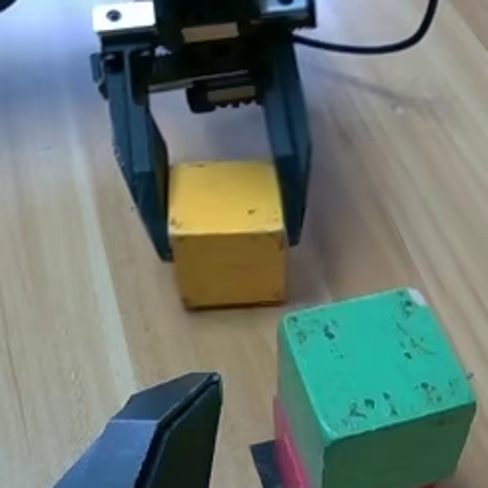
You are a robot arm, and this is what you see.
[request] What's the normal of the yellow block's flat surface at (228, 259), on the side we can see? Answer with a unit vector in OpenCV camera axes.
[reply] x=0.06, y=0.63, z=-0.77
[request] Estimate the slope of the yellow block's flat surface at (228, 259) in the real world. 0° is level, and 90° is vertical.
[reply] 83°
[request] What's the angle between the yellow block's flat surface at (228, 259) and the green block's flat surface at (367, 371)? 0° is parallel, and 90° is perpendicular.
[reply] 84°
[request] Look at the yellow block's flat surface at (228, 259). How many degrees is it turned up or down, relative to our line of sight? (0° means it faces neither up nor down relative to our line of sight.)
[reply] Down by 40°
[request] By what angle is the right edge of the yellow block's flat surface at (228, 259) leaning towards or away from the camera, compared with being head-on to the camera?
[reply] Away from the camera by 3°
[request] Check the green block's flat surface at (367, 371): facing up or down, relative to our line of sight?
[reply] Up
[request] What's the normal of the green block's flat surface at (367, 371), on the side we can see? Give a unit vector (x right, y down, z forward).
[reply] x=-0.08, y=-0.70, z=-0.71
